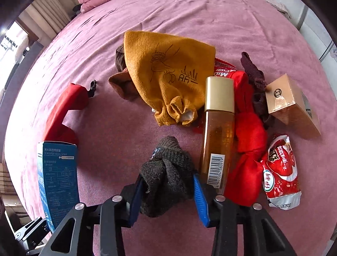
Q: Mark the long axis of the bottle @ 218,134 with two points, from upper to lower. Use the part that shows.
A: 218,76 and 211,192
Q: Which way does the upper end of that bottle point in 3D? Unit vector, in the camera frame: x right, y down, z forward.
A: (0.09, -0.99, 0.12)
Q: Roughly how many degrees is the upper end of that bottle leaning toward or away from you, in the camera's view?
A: Away by 7 degrees.
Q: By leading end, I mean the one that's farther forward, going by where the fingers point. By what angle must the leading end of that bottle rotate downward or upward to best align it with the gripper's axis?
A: Turn it down by 75 degrees.
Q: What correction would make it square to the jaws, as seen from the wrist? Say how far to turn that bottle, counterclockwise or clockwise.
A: Turn it CCW by 5 degrees.
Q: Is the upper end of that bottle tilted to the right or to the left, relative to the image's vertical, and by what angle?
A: Right by 4 degrees.
